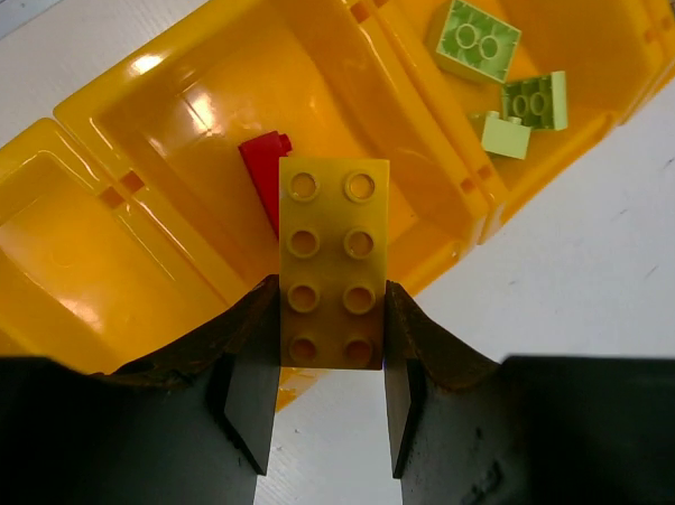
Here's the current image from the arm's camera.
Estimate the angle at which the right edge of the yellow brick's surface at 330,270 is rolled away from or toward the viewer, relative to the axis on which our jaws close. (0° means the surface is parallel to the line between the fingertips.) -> away by 1°
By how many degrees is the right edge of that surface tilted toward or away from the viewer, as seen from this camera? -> toward by 2°
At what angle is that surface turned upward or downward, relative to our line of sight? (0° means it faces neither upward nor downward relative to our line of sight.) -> down by 9°
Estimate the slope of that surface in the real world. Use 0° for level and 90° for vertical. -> 18°
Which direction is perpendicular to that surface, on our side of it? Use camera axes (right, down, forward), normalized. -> [-0.02, 0.12, -0.99]
